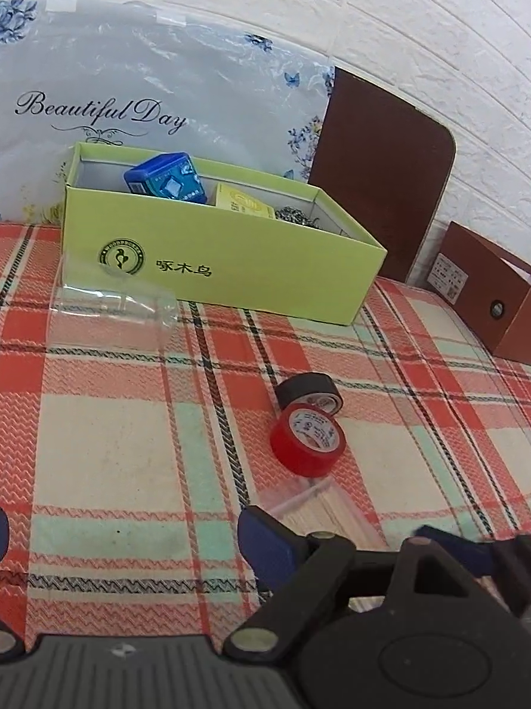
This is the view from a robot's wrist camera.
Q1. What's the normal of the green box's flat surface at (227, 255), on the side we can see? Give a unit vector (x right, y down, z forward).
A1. x=0.25, y=0.67, z=-0.70

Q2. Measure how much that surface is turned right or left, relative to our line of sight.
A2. 14 degrees right

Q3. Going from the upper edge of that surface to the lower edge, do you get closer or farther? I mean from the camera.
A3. Farther

